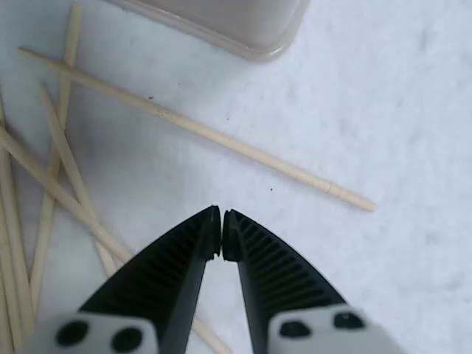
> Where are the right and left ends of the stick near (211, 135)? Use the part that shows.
(375, 208) and (18, 49)
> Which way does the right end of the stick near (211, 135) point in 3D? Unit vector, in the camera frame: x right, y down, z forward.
x=0.91, y=0.41, z=-0.04
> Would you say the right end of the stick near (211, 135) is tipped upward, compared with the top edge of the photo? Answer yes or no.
No.
